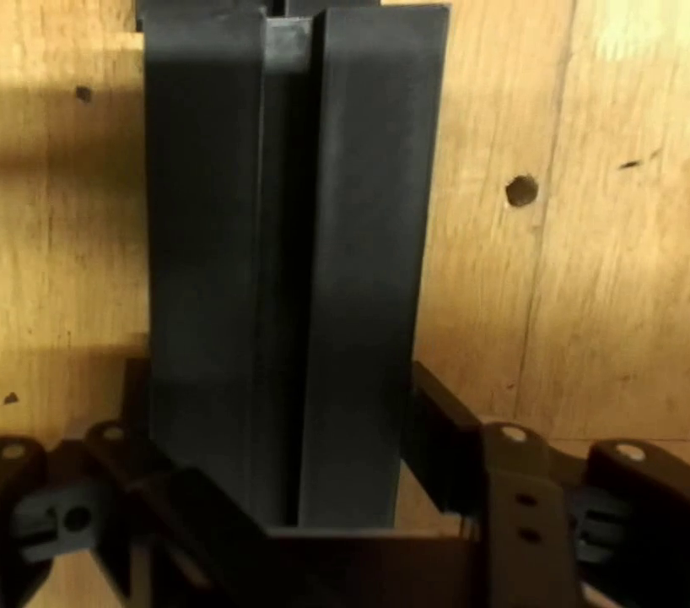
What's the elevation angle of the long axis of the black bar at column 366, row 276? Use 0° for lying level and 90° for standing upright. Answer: 9°
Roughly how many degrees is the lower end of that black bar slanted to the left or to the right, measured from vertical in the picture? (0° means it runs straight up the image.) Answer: 3° to the left
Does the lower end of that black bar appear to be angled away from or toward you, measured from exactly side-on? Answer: away from me
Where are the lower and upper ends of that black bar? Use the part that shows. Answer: column 351, row 533 and column 382, row 5
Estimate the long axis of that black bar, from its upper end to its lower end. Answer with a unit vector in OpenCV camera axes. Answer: x=-0.04, y=0.94, z=0.35
